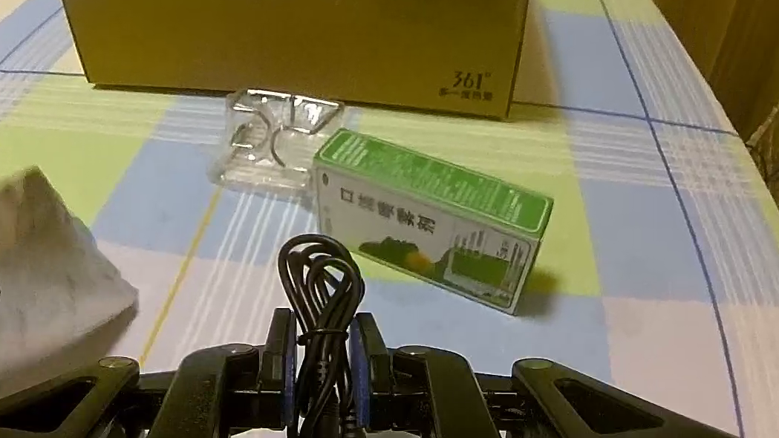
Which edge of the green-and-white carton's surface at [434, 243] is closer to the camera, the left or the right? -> the right edge
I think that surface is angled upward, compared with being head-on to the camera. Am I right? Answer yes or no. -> no
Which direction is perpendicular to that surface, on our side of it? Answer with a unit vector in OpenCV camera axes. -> [-0.44, 0.62, -0.65]
